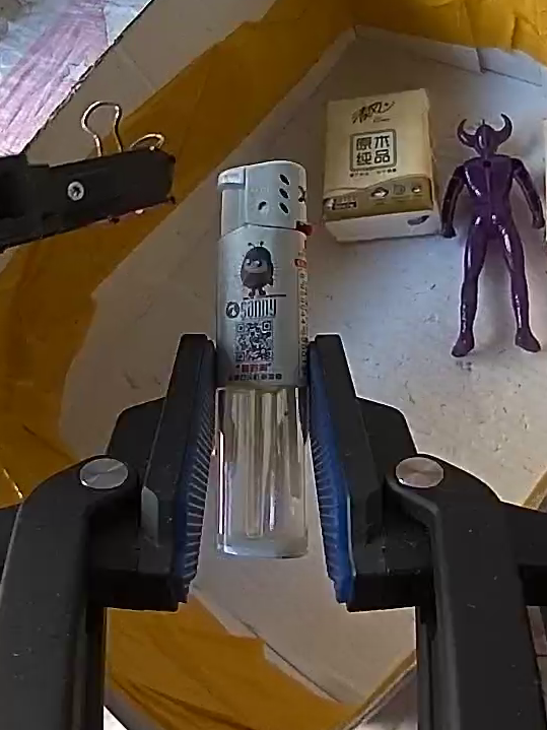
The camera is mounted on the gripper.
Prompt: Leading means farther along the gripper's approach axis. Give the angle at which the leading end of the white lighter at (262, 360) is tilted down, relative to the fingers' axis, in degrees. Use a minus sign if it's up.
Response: -58

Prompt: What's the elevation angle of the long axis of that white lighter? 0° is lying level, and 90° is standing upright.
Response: 16 deg

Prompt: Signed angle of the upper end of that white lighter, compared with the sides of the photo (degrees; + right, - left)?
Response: 1

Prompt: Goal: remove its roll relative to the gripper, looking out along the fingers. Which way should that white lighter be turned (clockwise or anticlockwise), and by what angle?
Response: turn it 1 deg anticlockwise

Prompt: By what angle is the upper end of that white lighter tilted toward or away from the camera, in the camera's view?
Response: 2 deg away

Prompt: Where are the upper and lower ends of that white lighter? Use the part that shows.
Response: (266, 160) and (257, 557)

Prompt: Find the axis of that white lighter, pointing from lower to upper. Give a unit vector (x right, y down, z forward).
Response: [0.02, -1.00, 0.02]

